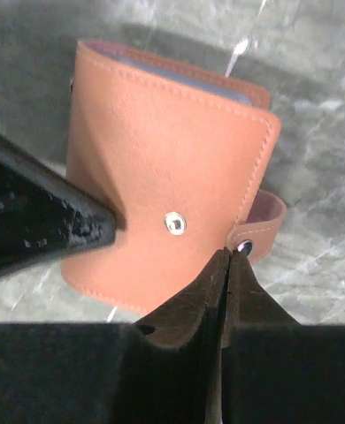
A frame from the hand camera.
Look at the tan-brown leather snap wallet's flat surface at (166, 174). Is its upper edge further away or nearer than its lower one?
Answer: Nearer.
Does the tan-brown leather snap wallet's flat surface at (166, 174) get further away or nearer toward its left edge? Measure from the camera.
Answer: Further away.
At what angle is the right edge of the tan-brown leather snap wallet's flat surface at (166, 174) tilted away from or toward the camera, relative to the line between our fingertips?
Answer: 8° toward.
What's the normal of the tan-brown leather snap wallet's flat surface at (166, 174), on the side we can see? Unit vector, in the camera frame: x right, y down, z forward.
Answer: (-0.31, 0.45, -0.84)
